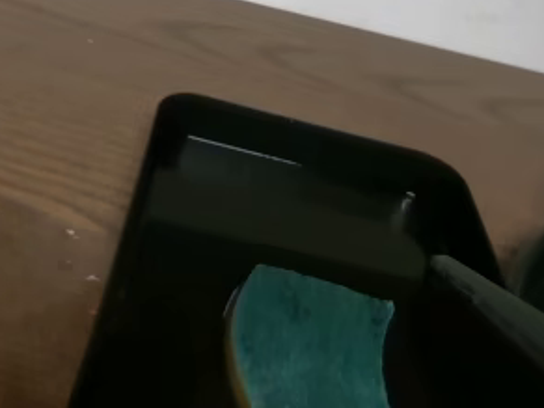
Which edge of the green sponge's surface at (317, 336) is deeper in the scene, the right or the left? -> Right
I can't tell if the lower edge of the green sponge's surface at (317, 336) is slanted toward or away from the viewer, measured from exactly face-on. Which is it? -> Toward
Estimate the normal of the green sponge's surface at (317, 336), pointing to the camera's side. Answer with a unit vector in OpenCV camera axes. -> (0.31, -0.61, -0.73)
